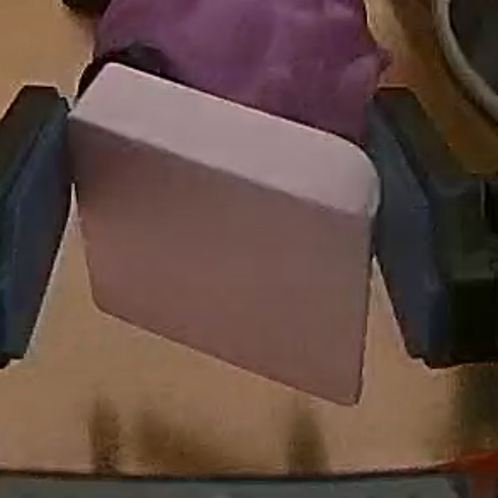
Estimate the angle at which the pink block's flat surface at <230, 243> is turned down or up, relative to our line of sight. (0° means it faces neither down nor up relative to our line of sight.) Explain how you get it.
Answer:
Normal (right, down, forward): (-0.34, 0.65, -0.68)
Result: down by 44°
